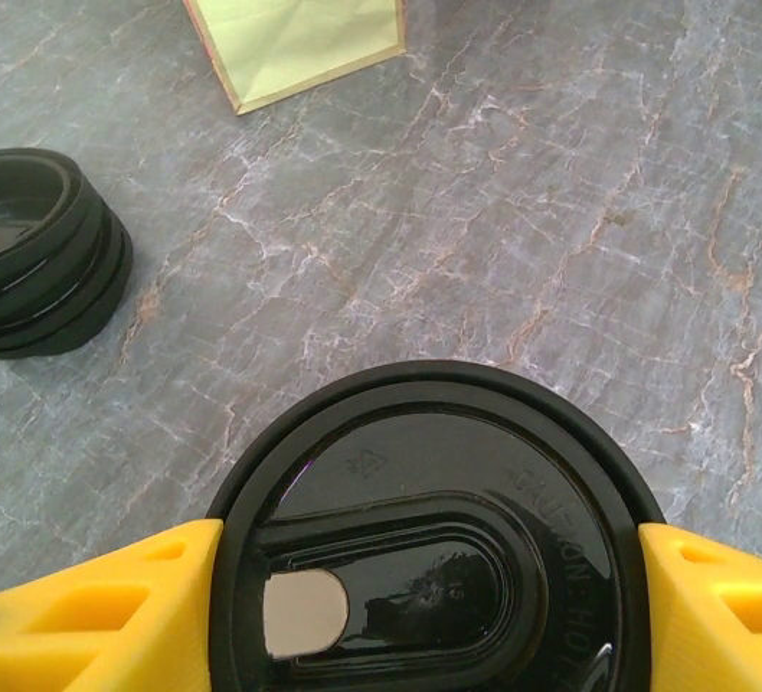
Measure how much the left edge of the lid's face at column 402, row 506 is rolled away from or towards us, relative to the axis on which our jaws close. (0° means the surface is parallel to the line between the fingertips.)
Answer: 0 degrees.
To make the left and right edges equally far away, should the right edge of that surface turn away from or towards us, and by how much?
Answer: Turn it away from us by 4 degrees.
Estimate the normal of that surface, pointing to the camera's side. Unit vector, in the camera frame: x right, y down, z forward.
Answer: [-0.11, -0.39, -0.91]
